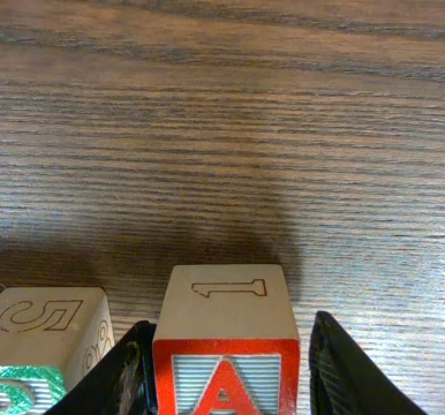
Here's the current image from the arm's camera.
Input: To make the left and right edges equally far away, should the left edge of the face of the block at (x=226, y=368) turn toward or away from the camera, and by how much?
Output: turn it toward the camera by 1°
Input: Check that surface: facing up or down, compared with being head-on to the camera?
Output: down
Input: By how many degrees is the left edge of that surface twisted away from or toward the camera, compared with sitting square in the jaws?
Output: away by 1°
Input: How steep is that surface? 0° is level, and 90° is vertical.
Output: 8°
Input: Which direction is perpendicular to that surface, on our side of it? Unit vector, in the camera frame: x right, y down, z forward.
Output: (-0.02, 0.21, -0.98)
